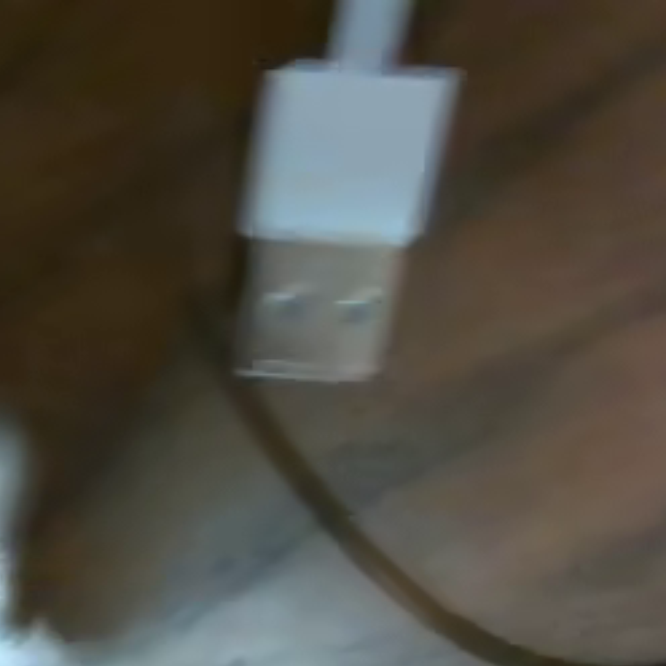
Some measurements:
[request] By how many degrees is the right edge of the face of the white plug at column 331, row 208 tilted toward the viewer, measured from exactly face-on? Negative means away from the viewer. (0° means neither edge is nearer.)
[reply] -8
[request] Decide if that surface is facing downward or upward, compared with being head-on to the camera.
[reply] downward
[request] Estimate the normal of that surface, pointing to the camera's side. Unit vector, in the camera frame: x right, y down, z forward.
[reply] (0.13, 0.34, -0.93)
